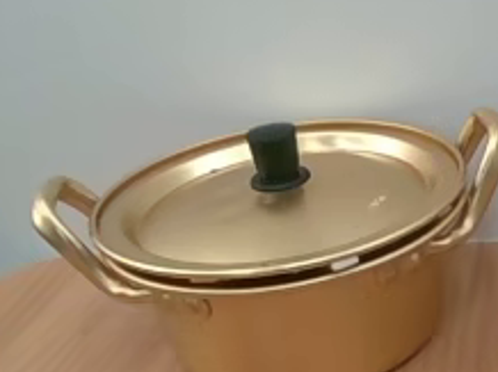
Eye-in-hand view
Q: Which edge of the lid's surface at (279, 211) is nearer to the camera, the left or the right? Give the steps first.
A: Normal (right, down, forward): x=-0.21, y=-0.92, z=-0.33
Result: The right edge
